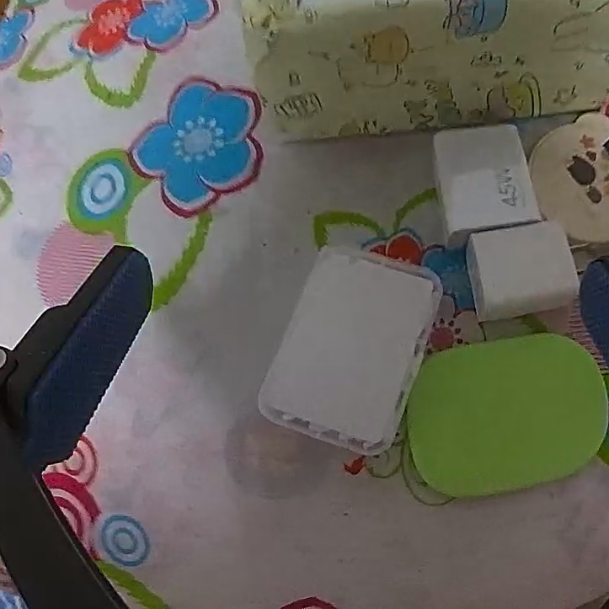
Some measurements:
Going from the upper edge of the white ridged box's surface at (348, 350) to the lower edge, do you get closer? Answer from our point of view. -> Yep.
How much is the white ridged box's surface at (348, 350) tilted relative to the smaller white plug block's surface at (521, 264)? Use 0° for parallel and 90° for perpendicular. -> 2°.
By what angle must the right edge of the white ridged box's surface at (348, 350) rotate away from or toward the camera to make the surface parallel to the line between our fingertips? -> Turn it away from the camera by 4°.
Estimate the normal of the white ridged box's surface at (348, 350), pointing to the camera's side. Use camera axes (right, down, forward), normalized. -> x=-0.16, y=-0.25, z=-0.95
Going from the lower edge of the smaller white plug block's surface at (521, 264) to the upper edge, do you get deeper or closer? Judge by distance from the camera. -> Deeper.
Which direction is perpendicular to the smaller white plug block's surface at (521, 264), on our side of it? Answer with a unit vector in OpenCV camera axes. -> x=-0.16, y=-0.28, z=-0.95
